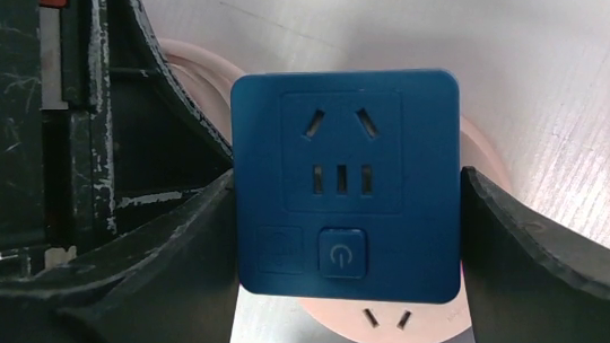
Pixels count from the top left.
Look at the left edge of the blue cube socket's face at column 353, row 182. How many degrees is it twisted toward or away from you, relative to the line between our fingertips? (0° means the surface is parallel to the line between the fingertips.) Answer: 8° away from me.
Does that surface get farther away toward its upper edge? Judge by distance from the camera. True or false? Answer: False.
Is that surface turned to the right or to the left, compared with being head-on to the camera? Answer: To the left.
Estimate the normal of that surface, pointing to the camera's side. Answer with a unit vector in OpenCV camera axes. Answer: (-0.24, 0.17, -0.96)
